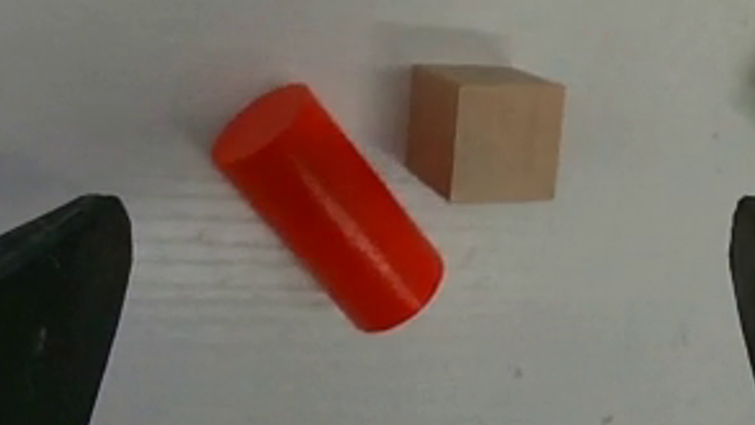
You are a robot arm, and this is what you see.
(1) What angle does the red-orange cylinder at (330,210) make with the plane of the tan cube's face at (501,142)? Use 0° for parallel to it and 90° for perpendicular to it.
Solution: 1 degree
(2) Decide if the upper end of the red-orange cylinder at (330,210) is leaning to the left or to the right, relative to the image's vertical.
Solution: left
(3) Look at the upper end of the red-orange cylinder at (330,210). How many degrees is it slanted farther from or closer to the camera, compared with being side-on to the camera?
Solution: closer by 22 degrees
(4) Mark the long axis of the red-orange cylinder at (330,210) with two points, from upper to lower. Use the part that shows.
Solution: (246,106) and (414,314)
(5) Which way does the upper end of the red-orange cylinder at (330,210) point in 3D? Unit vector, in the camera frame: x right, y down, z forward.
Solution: x=-0.57, y=-0.72, z=-0.40
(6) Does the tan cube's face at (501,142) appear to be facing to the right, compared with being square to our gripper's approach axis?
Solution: yes
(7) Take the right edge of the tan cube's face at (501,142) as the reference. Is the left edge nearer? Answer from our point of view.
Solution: yes
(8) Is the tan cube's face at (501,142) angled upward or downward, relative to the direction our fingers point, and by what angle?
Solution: up by 36 degrees
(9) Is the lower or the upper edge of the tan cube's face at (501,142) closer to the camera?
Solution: upper
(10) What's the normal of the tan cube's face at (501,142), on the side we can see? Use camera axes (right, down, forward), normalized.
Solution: x=0.32, y=0.29, z=-0.90
